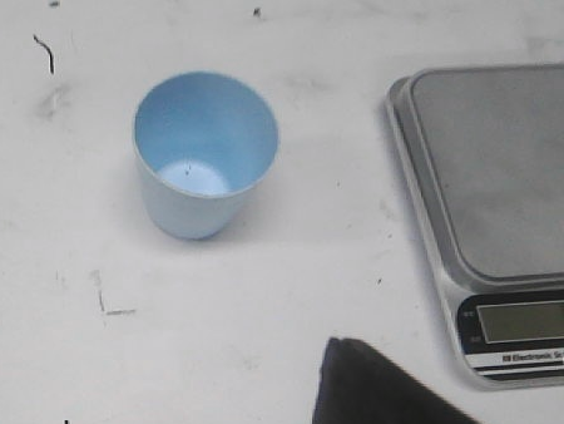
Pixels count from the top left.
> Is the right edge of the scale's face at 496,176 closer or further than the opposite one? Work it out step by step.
Normal (right, down, forward): [0.22, -0.39, -0.89]
Result: further
